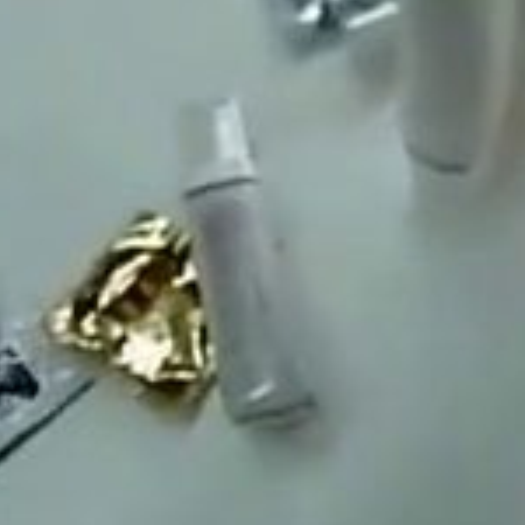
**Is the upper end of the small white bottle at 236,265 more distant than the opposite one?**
yes

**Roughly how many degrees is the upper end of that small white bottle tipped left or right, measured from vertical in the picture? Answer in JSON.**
{"direction": "left", "degrees": 11}

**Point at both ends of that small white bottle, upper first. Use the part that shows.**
208,103 and 270,425

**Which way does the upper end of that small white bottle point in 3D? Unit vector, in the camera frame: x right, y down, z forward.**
x=-0.17, y=-0.87, z=0.46

